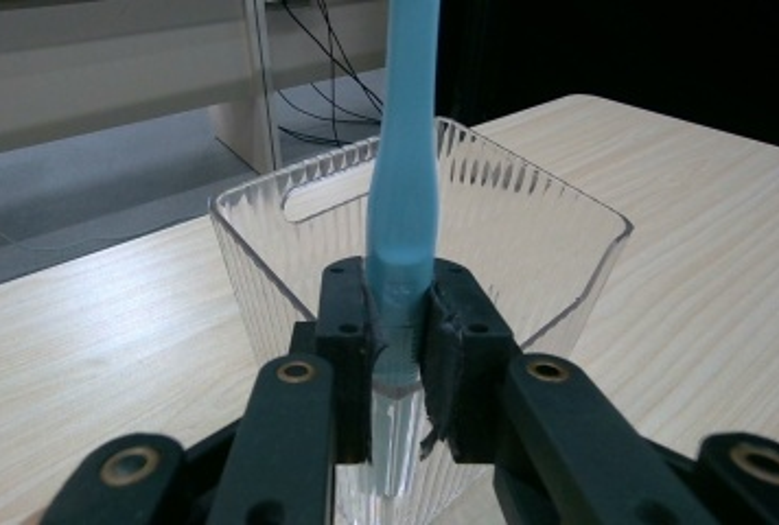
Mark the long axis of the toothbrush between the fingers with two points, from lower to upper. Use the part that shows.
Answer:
[393, 496] and [411, 0]
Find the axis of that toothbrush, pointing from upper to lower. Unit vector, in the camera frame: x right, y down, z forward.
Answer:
[-0.03, 0.95, 0.31]
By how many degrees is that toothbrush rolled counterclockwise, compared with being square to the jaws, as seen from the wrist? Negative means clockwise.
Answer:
0
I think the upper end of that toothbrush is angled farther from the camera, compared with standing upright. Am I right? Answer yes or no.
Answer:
Yes
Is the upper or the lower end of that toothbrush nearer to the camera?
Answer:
The upper end
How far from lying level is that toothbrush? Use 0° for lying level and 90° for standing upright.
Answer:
71°
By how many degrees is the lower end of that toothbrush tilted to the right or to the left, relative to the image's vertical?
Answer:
To the left by 2°
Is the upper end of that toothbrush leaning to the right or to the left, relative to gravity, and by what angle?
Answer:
0°
